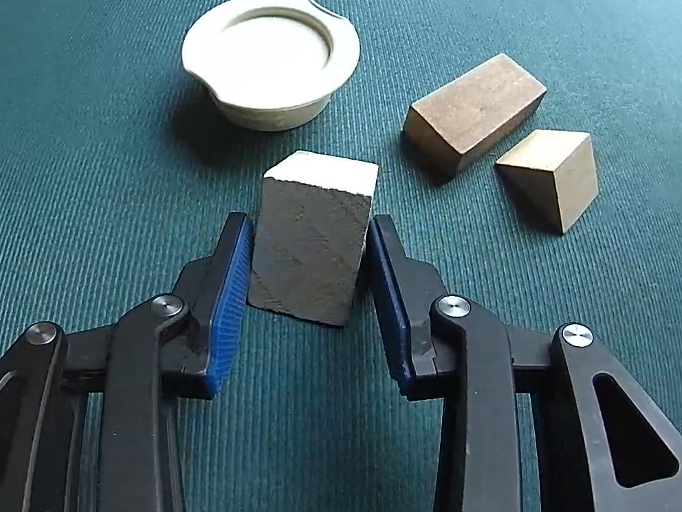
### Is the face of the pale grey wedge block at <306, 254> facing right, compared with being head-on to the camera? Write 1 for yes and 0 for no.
0

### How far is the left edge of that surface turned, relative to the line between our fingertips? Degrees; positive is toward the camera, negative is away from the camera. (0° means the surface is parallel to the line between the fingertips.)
-12

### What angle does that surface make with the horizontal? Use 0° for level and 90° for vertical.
47°

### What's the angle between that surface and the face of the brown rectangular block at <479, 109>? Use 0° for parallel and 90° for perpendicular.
47°

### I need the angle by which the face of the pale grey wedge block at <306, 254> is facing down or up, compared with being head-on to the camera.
25° down

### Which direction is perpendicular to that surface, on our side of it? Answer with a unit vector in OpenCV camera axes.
x=-0.12, y=0.42, z=-0.90

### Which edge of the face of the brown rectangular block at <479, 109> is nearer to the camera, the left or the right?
Left

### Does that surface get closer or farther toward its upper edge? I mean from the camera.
Farther

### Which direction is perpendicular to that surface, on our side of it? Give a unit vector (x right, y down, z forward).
x=0.09, y=-0.35, z=-0.93

